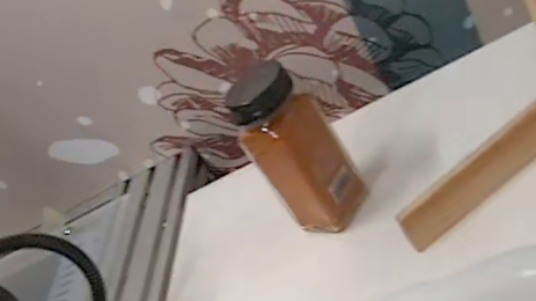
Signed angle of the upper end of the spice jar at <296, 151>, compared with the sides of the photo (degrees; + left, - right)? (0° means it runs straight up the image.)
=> 33
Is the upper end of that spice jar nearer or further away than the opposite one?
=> nearer
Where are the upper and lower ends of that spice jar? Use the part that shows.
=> <246, 74> and <345, 226>
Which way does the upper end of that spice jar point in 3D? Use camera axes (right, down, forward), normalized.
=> x=-0.53, y=-0.73, z=-0.42
